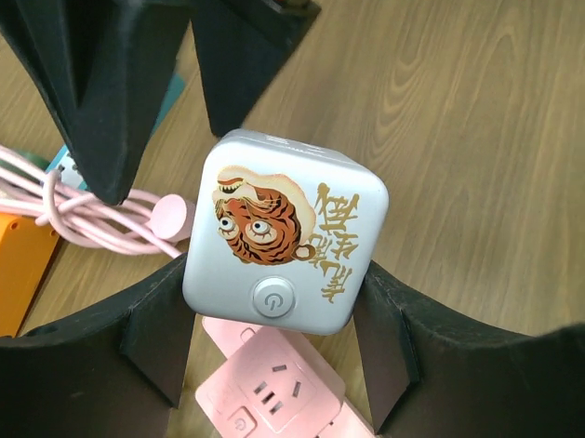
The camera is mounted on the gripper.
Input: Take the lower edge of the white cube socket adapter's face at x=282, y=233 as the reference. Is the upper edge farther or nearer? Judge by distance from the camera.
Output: Nearer.
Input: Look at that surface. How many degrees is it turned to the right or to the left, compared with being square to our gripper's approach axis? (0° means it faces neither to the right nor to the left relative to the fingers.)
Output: To the right by 6 deg.
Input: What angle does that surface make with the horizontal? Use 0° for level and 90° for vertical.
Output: 35 deg.
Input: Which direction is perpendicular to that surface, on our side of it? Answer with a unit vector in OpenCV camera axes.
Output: x=0.09, y=0.29, z=-0.95
